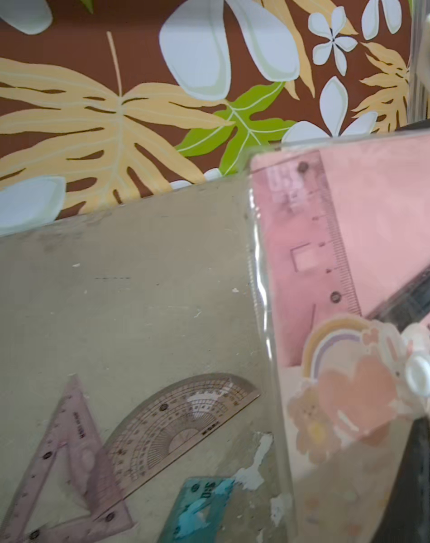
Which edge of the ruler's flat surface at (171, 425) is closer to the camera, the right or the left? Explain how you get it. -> Normal (right, down, forward): [-0.29, -0.74, -0.60]
Result: right
